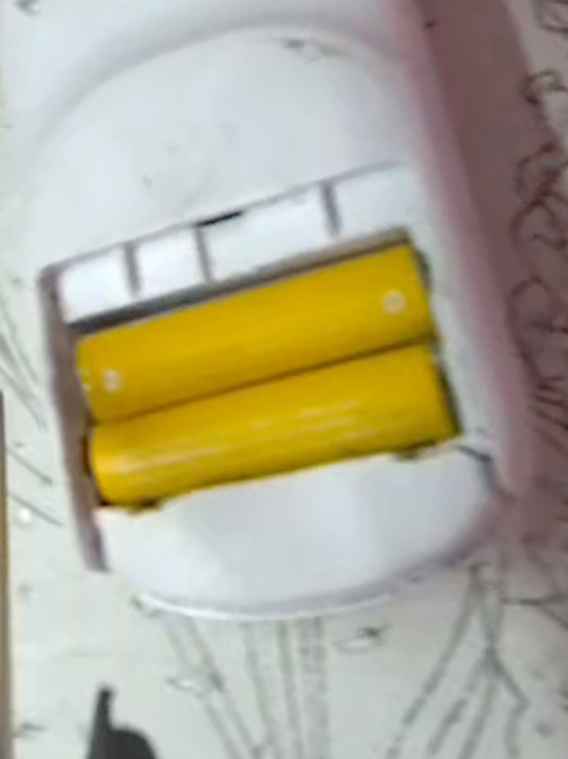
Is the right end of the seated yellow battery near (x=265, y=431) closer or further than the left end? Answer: closer
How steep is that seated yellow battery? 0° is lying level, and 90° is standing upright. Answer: 1 deg
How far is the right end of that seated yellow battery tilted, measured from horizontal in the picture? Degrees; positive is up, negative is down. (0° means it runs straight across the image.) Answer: 15
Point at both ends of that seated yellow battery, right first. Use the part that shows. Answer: (x=445, y=384) and (x=91, y=476)
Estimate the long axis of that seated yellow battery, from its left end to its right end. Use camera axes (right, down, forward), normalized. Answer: x=0.94, y=-0.26, z=-0.21
